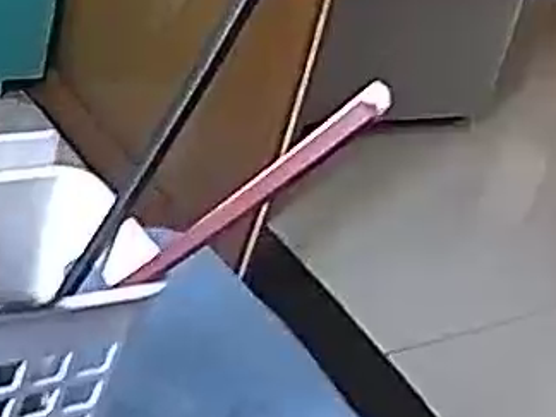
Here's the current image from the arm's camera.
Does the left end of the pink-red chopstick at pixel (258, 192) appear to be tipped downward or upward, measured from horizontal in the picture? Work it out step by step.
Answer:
Ends: left (122, 291); right (389, 89)
Result: down
